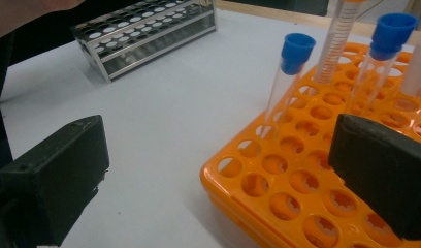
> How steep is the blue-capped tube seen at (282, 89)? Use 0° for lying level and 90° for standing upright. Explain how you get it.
Ends: upper (301, 33); lower (265, 139)
Axis, lower to upper (right, down, forward): x=0.02, y=-0.64, z=-0.77
Up: x=-0.12, y=-0.71, z=-0.70
Result: 80 degrees
